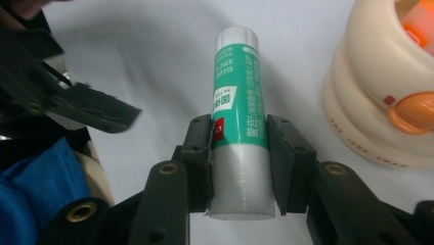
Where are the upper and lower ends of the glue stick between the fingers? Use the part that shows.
(234, 26) and (244, 220)
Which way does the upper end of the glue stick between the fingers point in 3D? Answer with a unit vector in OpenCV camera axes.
(0.00, -0.90, 0.43)
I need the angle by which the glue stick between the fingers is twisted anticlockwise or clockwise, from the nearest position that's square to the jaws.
0 deg
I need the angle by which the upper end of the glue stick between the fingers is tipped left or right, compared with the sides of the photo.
left by 3 deg
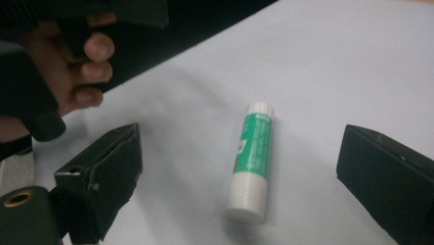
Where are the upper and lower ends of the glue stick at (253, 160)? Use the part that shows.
(260, 102) and (244, 222)
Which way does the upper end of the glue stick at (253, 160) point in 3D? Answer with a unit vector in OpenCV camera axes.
(0.21, -0.75, 0.63)
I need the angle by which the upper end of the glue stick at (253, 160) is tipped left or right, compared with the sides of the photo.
right by 7 deg
